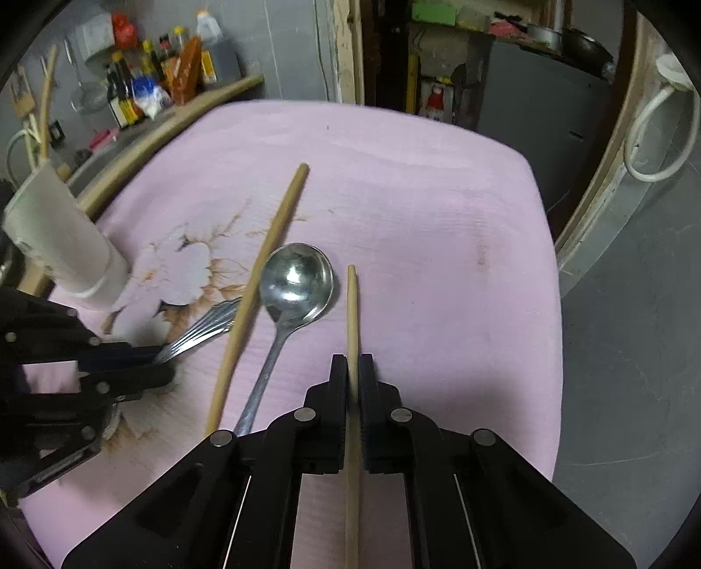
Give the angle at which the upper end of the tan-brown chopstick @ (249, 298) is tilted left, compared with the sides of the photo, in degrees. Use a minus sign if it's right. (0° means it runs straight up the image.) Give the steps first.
Ends: upper (306, 164); lower (210, 437)
Result: -19
